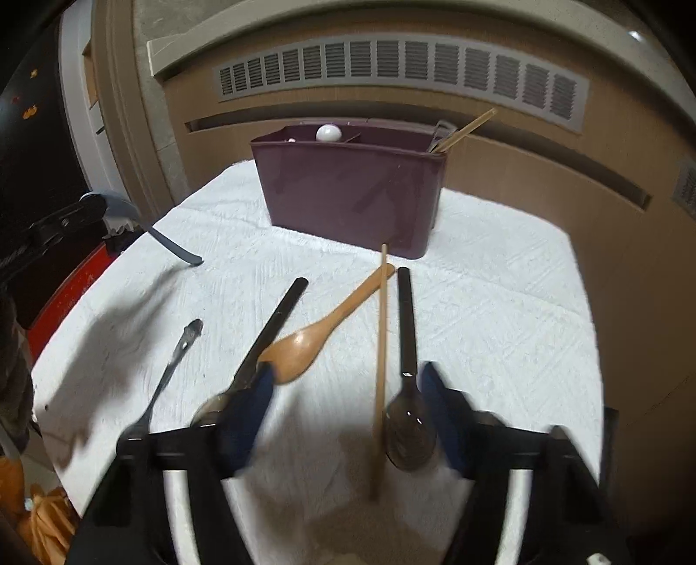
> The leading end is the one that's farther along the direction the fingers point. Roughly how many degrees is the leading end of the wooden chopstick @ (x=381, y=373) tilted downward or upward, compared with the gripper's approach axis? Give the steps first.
Ends: upper (x=383, y=244); lower (x=373, y=500)
Axis, lower to upper (right, down, forward): (0.09, -0.72, 0.69)
Fingers: (-0.01, -0.21, 0.98)
Result: 34 deg up
